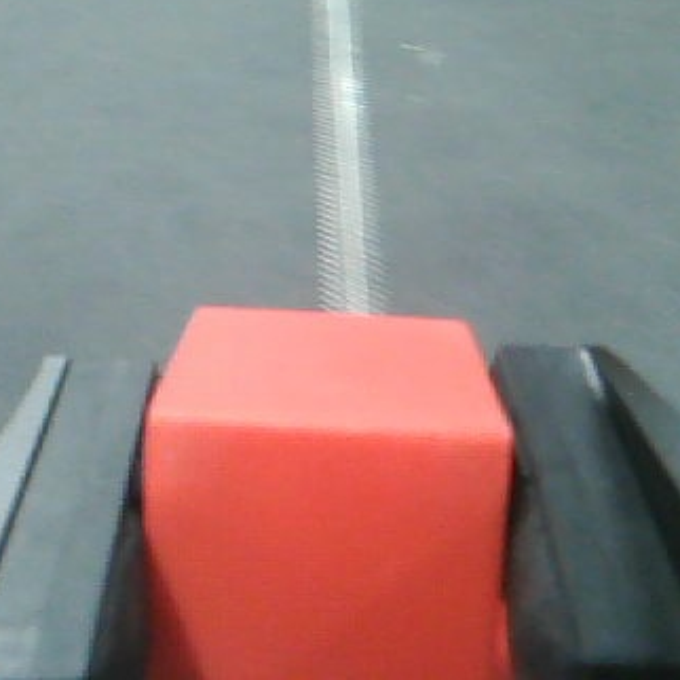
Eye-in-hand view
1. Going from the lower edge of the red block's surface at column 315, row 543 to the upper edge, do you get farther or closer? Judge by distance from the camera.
closer
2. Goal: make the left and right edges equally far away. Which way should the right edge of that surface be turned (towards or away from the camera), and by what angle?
0 deg
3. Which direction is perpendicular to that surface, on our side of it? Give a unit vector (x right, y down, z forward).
x=0.02, y=0.34, z=-0.94
